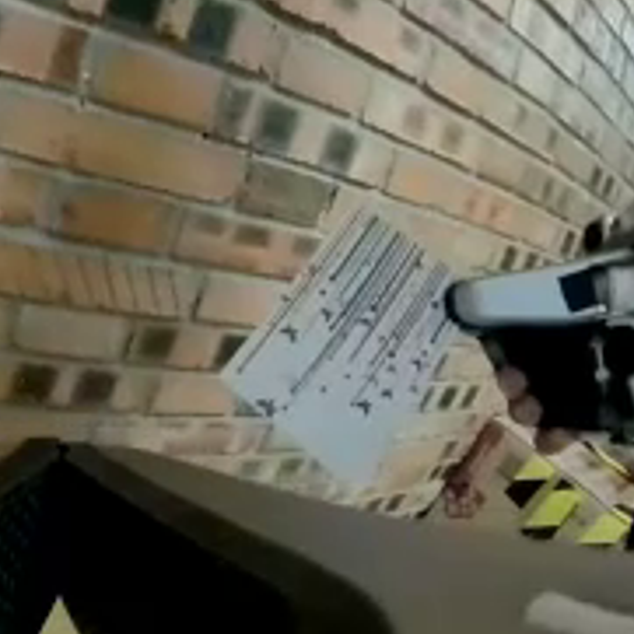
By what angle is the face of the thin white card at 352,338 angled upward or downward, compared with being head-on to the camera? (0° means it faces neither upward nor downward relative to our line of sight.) up by 7 degrees
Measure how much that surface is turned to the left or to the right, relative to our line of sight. right by 18 degrees
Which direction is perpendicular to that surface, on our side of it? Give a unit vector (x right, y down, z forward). x=0.24, y=-0.14, z=-0.96
